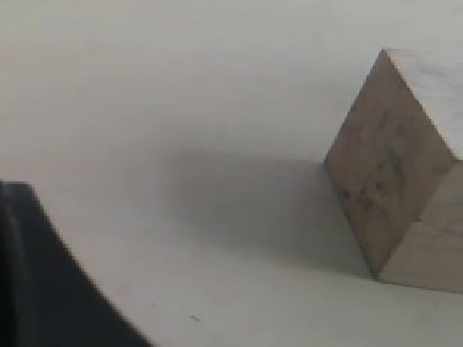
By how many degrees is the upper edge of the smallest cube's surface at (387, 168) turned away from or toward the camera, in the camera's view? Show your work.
Normal (right, down, forward): [-0.94, -0.07, -0.32]
Result: 7° away from the camera.
